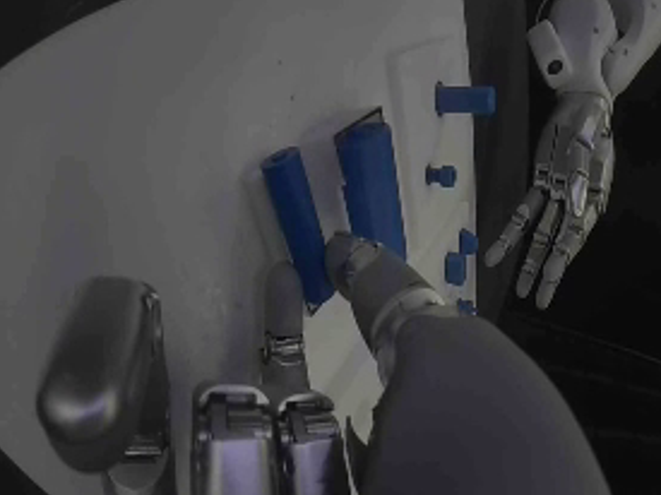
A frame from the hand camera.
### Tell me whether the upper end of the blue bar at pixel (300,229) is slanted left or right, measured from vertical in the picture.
Left.

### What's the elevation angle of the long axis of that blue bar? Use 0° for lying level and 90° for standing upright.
1°.

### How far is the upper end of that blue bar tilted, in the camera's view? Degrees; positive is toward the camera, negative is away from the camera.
20

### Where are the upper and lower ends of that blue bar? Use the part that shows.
(278,153) and (322,304)

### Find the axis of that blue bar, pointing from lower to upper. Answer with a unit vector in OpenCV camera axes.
(-0.28, -0.88, -0.39)

